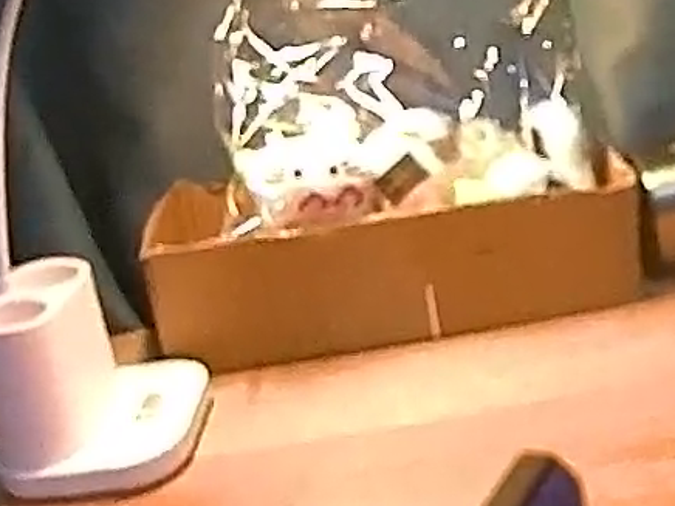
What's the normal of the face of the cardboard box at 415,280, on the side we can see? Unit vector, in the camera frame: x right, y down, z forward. [-0.01, 0.33, -0.94]
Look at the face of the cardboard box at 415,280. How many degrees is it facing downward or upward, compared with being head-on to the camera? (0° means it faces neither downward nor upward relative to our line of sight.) down by 21°
